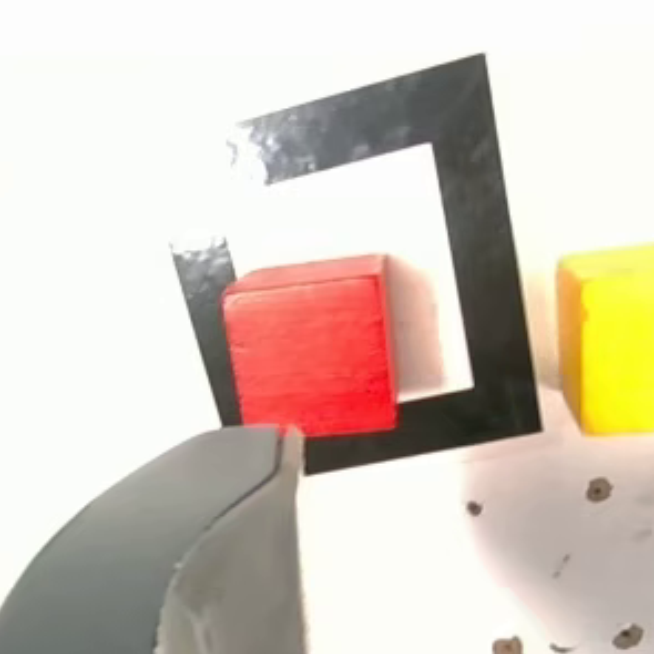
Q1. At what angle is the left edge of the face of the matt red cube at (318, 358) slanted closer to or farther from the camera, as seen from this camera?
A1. 6 degrees farther

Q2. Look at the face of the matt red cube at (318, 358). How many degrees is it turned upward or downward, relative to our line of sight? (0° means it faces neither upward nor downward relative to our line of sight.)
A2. 16 degrees down

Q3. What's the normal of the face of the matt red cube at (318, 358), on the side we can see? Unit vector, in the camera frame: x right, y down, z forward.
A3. [-0.10, 0.23, -0.97]

